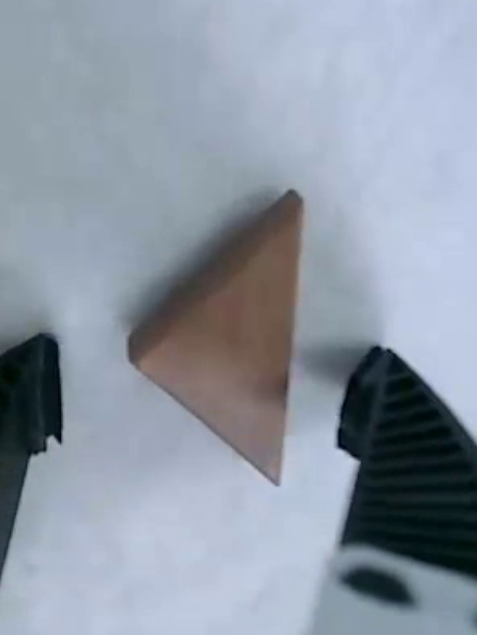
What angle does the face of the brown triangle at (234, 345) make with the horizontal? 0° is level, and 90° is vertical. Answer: 5°.
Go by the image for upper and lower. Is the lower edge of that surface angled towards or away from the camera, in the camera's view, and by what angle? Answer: Away from the camera by 31°.
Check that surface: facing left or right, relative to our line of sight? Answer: Right.
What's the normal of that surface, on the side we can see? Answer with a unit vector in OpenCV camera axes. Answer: (0.25, 0.47, -0.85)
